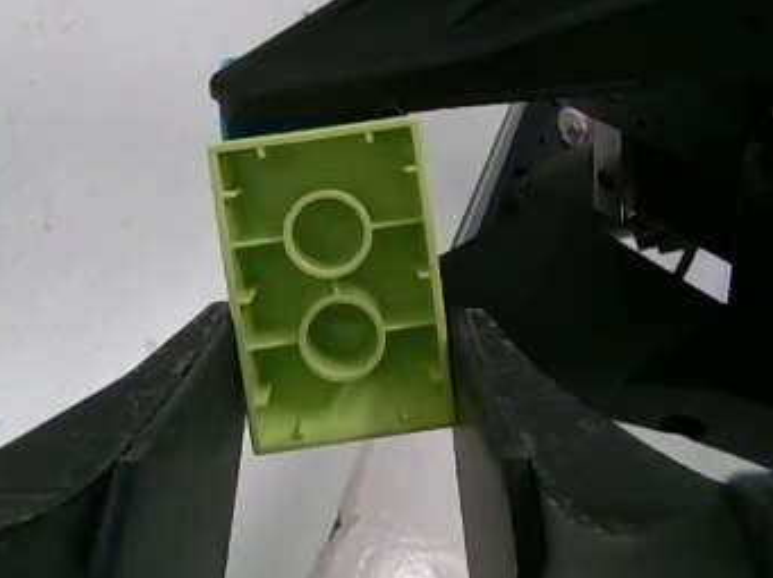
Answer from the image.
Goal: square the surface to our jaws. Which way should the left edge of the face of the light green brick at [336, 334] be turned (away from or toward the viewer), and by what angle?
0 degrees
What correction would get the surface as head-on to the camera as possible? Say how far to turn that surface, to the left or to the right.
Turn it to the right by 3 degrees
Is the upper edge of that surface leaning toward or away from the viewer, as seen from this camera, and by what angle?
Toward the viewer by 12 degrees
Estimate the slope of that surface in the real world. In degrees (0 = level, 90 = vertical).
51 degrees
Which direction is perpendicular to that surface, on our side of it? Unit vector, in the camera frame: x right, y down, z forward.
x=0.00, y=0.15, z=-0.99
